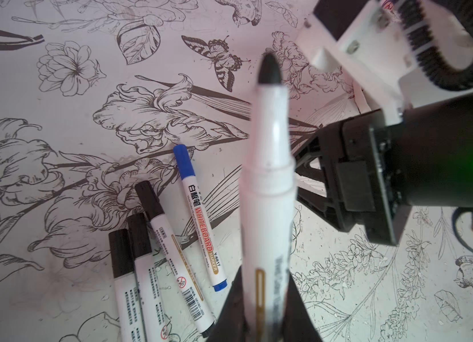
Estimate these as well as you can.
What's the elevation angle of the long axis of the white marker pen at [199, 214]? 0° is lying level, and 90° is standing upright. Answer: 1°
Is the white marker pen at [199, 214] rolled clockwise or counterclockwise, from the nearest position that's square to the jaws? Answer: Counterclockwise
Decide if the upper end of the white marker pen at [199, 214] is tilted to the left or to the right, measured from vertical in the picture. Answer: To the left
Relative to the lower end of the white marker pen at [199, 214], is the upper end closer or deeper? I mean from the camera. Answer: Deeper
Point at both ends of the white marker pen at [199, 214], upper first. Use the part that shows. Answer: [178, 144] and [221, 289]
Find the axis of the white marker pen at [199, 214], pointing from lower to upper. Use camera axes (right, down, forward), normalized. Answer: (-0.34, -0.90, 0.26)
